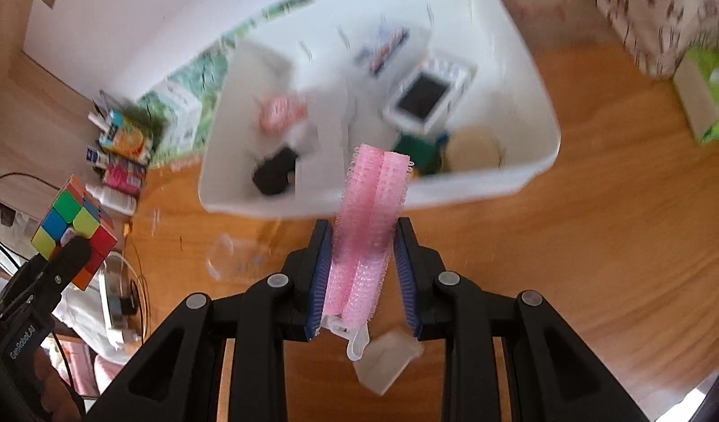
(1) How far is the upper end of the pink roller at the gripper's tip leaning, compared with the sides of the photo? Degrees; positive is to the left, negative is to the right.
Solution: -12
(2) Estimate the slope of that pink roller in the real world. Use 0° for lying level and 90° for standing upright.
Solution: 19°.
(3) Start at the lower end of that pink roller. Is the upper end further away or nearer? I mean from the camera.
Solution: Nearer.
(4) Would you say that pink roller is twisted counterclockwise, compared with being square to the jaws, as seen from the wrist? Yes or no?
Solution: No.
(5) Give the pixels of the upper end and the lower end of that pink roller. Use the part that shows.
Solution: <384, 148> and <345, 326>
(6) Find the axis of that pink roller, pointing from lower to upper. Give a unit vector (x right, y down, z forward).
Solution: (0.19, -0.95, -0.24)
